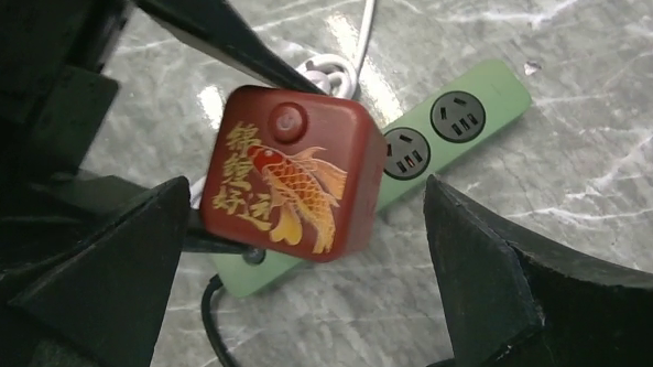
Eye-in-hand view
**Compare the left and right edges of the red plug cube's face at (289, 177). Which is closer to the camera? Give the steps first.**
Normal (right, down, forward): (-0.25, -0.08, -0.96)
Result: right

